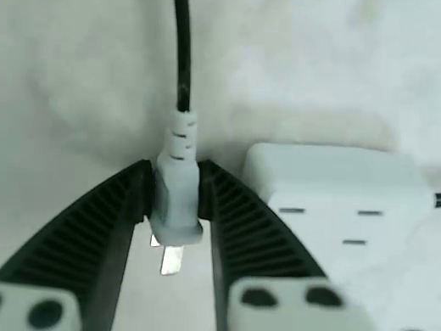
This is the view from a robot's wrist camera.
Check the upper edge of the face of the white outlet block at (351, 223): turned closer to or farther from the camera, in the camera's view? closer to the camera
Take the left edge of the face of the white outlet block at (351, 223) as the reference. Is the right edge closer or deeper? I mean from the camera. deeper
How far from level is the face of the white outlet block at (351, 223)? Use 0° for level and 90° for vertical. 1°
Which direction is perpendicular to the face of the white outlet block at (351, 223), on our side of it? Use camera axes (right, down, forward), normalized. x=0.11, y=0.63, z=-0.77
